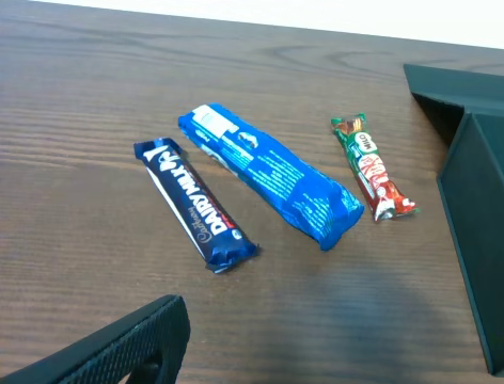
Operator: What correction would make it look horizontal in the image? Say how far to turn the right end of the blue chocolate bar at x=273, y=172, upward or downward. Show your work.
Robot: Ends: right x=351, y=229; left x=186, y=109
Result: turn it upward by 36 degrees
